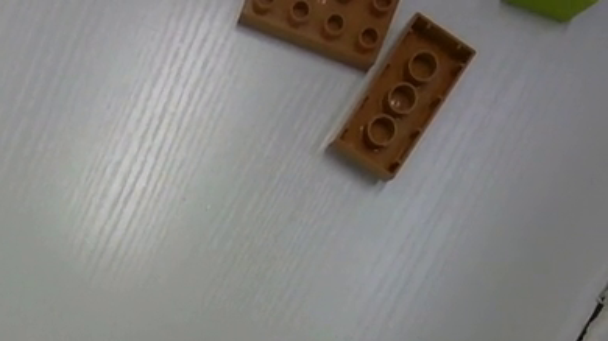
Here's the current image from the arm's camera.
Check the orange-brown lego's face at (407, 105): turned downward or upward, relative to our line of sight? Upward.
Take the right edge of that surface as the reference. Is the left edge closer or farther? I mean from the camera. Closer.
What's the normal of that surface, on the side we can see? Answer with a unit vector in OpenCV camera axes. [0.23, -0.23, -0.95]
